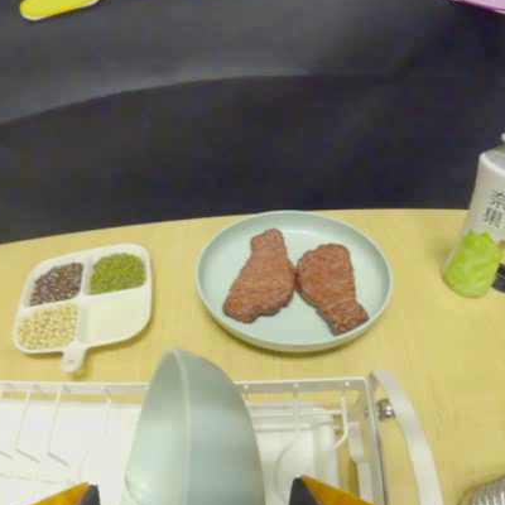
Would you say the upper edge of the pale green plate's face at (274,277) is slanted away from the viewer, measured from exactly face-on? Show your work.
Normal (right, down, forward): [-0.09, -0.76, -0.64]
Result: yes

